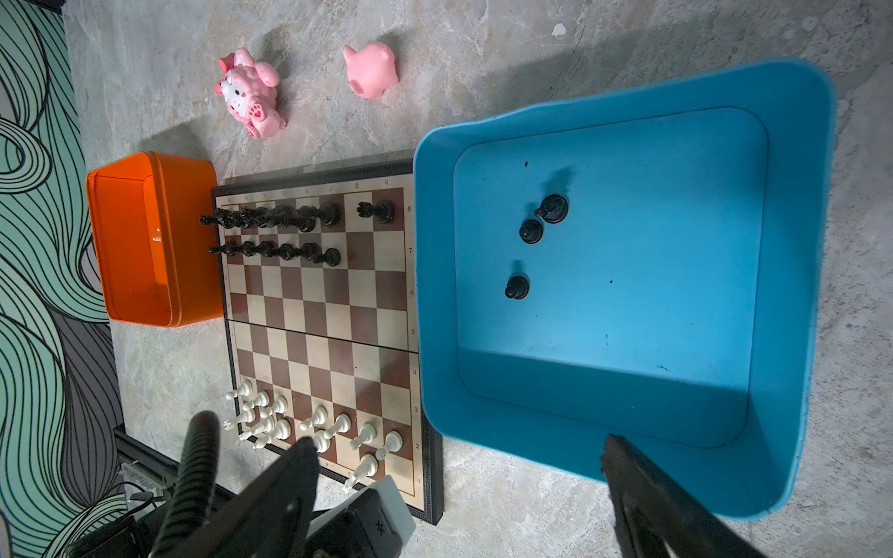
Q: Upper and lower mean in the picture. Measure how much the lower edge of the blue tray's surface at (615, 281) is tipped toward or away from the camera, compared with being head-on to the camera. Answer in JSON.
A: {"direction": "away", "degrees": 8}
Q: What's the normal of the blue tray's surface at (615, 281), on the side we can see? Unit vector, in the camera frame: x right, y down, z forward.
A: (-0.47, 0.12, -0.87)
